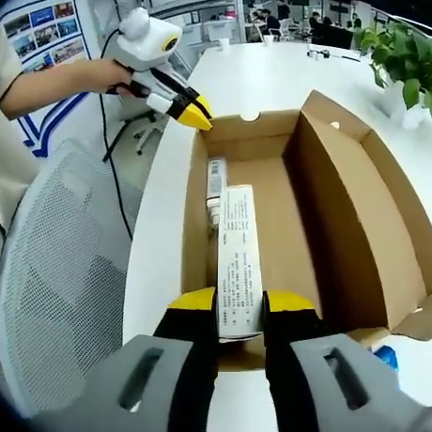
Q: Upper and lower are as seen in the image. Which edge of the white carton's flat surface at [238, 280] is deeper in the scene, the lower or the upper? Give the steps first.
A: Normal (right, down, forward): [-0.07, -0.52, -0.85]
Result: upper
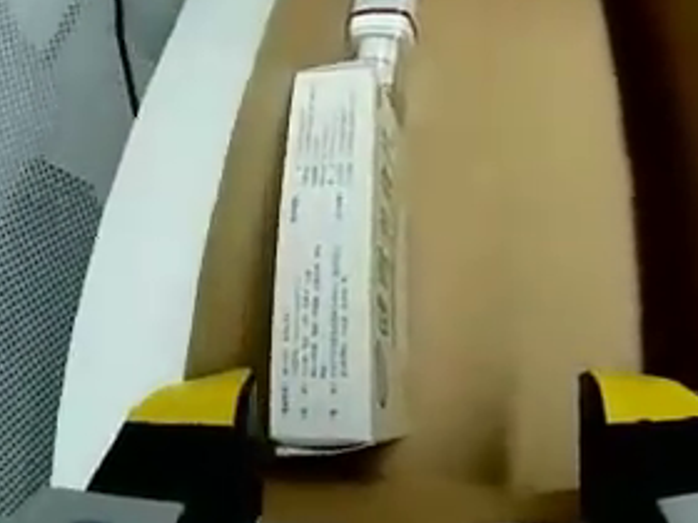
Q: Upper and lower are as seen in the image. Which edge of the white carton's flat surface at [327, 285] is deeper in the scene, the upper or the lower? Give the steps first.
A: Normal (right, down, forward): [-0.18, -0.29, -0.94]
Result: upper
